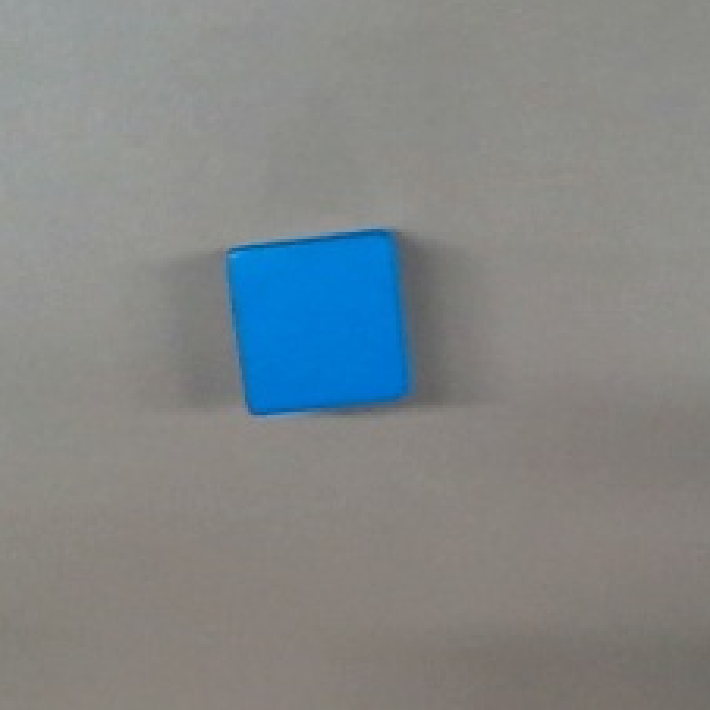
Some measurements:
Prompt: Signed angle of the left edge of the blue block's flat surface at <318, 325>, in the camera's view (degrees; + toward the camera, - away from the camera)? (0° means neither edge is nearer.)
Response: -2

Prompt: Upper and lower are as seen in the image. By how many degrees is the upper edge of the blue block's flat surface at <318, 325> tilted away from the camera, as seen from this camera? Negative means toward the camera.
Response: -5

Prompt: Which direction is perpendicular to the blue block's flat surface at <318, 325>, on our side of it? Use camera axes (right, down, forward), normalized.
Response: (-0.01, 0.11, -0.99)

